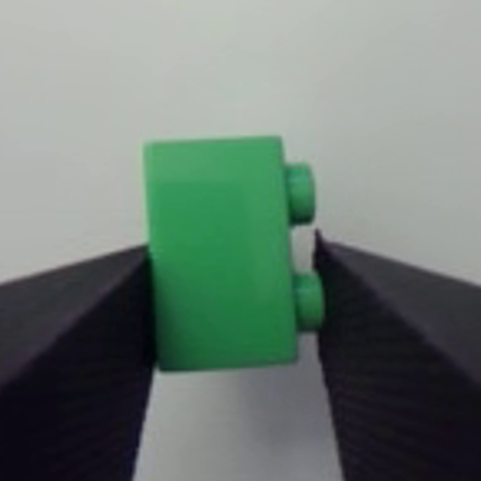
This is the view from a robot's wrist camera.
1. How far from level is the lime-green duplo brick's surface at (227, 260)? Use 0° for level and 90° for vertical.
15°
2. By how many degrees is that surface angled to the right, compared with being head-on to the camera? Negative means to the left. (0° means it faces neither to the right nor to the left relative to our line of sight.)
0
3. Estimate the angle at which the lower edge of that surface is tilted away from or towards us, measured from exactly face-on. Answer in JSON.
{"direction": "away", "degrees": 4}
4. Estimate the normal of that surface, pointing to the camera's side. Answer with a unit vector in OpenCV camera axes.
[0.01, 0.05, -1.00]
